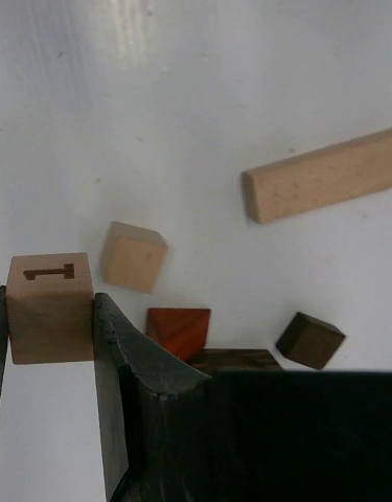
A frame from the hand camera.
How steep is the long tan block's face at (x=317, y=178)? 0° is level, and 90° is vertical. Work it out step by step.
Normal (right, down, forward): (0.26, 0.32, -0.91)
Up: (0.27, 0.34, -0.90)
Result: 1°

